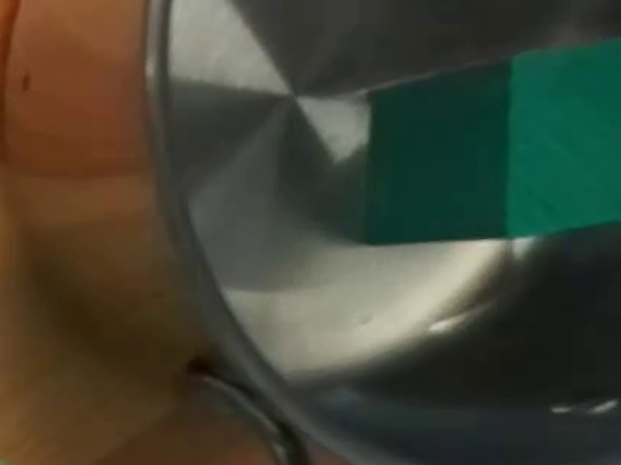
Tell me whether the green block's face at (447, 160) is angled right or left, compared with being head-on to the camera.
left
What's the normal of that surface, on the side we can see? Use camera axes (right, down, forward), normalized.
(-0.76, 0.09, -0.65)
